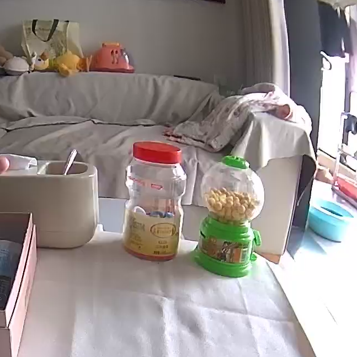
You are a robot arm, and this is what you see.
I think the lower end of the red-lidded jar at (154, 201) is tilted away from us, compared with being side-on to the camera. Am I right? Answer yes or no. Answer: yes
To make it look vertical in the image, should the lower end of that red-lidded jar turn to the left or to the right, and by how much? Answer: turn it right by 4 degrees
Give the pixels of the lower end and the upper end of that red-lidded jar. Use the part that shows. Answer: (149, 260) and (156, 141)
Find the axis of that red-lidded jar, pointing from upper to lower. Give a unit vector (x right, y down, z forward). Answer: x=-0.11, y=0.99, z=0.13
